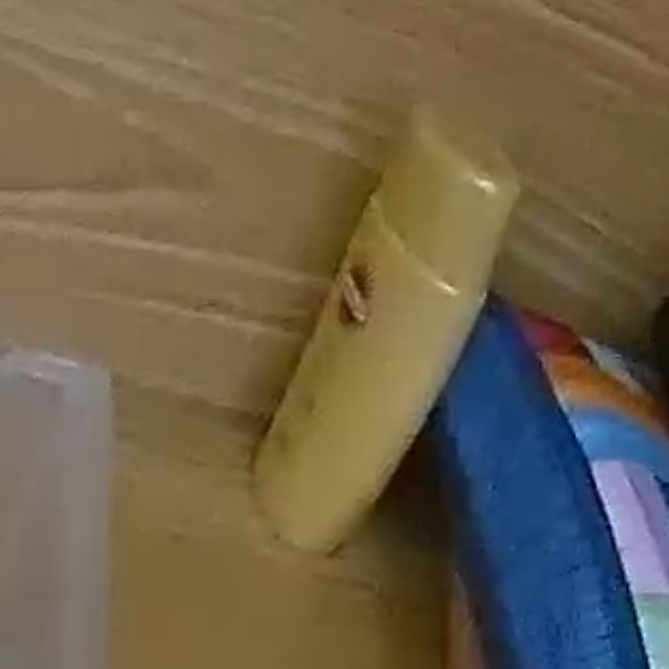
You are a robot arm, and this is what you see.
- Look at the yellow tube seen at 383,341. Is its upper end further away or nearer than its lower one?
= nearer
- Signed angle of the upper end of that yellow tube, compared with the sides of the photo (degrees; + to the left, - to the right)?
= -25
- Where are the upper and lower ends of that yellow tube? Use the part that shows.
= 470,131 and 281,544
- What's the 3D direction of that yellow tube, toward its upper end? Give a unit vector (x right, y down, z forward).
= (0.40, -0.80, -0.44)
